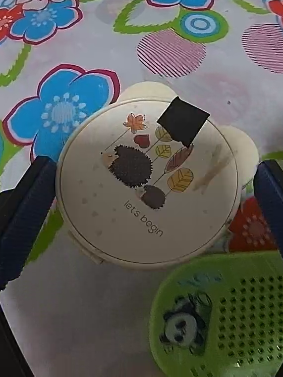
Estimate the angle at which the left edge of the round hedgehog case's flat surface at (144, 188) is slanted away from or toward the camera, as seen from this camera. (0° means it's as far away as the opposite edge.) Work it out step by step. Normal (right, down, forward): (-0.07, -0.30, -0.95)
Result: Away by 3 degrees.
